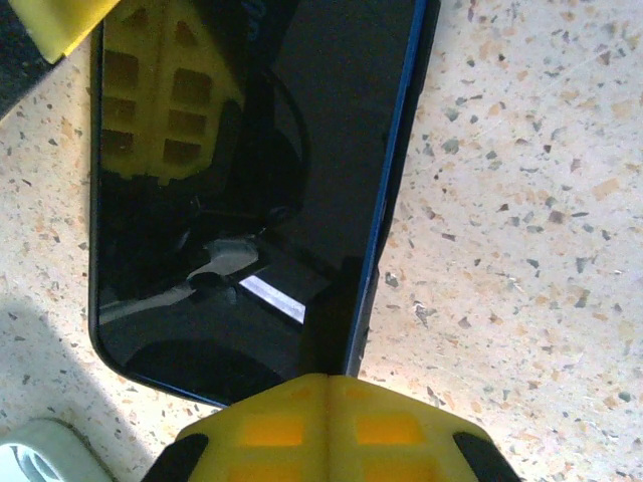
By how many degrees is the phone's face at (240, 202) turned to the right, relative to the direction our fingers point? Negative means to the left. -12
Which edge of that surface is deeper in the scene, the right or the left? left
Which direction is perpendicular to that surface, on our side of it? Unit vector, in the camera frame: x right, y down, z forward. x=-0.21, y=0.19, z=-0.96
